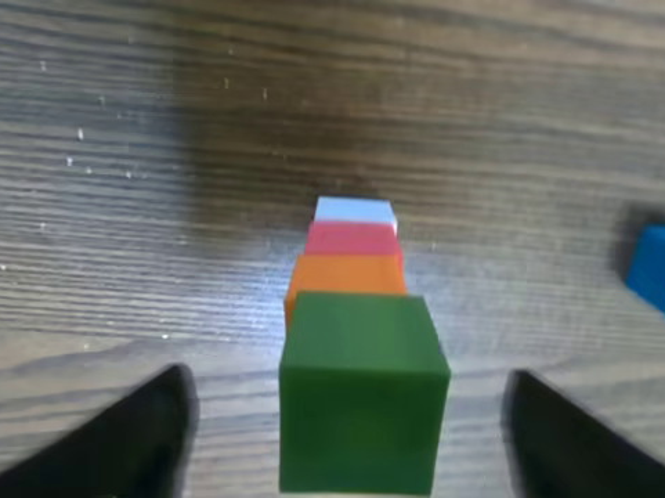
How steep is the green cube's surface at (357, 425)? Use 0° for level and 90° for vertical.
2 deg

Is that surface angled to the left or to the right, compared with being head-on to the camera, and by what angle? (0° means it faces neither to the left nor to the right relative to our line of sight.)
0 deg

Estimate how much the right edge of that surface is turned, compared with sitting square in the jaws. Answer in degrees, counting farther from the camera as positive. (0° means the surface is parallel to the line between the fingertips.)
0

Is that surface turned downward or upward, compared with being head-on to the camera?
downward

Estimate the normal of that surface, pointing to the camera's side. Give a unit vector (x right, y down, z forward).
[-0.05, 0.30, -0.95]

